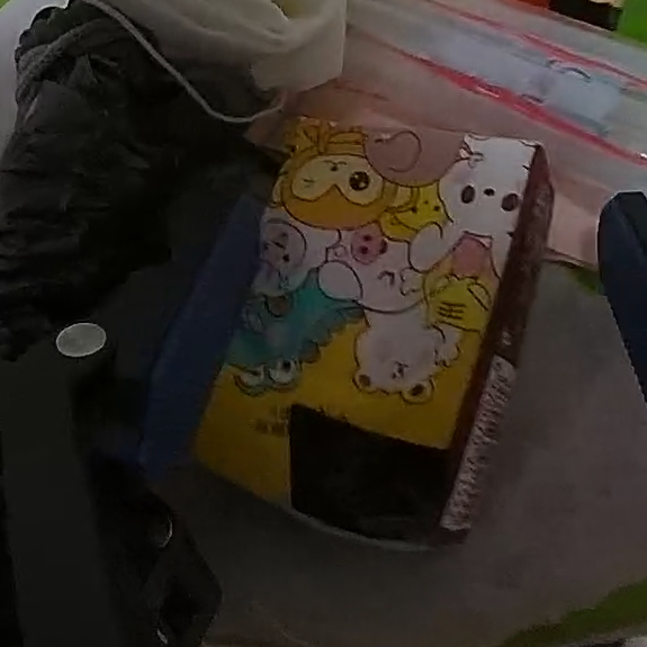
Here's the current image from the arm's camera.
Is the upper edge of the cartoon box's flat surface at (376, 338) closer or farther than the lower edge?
Farther.

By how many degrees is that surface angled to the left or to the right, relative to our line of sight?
14 deg left.

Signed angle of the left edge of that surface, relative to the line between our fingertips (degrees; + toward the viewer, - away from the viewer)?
-10

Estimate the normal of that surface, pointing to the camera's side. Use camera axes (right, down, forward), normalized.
(-0.30, -0.18, -0.94)

